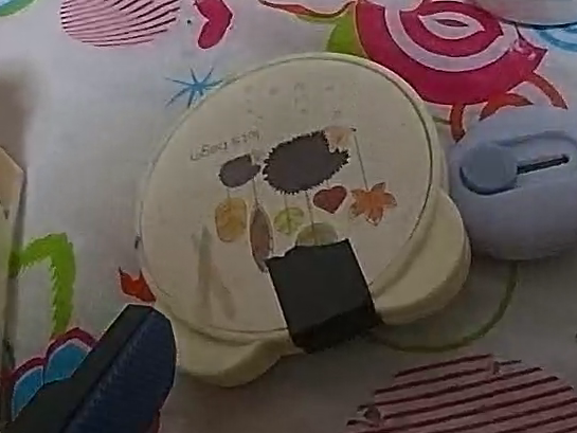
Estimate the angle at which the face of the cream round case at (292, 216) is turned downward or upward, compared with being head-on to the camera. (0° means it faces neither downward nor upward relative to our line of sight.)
upward by 30 degrees
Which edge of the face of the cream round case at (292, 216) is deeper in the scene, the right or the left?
the left edge
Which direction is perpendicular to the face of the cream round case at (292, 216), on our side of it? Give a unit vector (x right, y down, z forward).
x=-0.36, y=-0.46, z=-0.81
